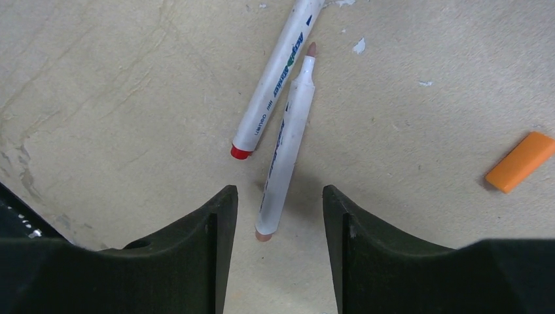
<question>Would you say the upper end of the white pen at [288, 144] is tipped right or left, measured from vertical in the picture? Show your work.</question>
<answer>Ends: upper [313, 42]; lower [263, 241]
Result: Right</answer>
